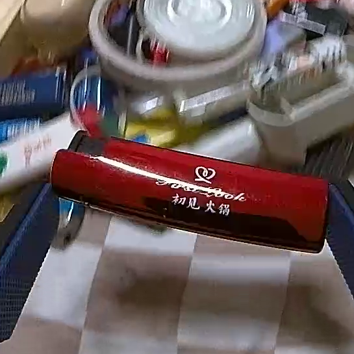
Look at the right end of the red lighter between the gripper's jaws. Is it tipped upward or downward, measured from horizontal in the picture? downward
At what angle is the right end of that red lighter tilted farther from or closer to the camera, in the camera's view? 6° closer to the camera
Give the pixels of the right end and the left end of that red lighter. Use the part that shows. (328, 219) and (54, 157)
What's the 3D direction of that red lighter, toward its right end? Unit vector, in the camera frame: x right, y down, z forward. x=0.97, y=0.22, z=-0.13
